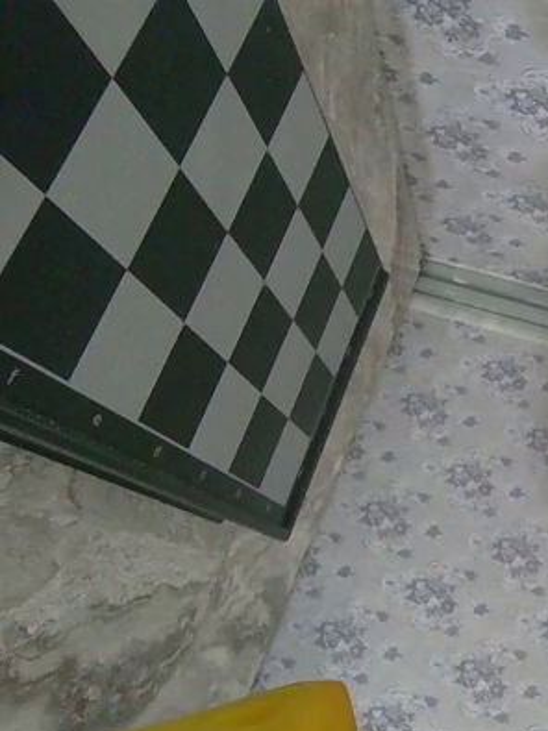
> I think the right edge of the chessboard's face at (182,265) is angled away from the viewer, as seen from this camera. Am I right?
yes
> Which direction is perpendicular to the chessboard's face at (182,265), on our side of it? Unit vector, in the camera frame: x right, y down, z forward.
[0.88, 0.25, -0.41]
